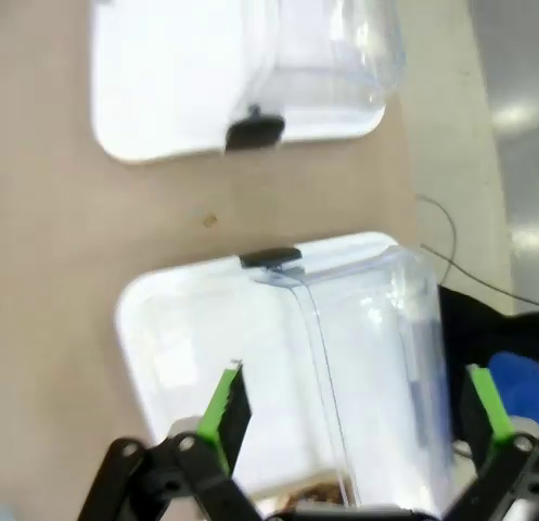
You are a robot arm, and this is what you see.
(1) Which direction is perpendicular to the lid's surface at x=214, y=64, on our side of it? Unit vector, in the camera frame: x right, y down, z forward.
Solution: x=0.20, y=0.04, z=-0.98
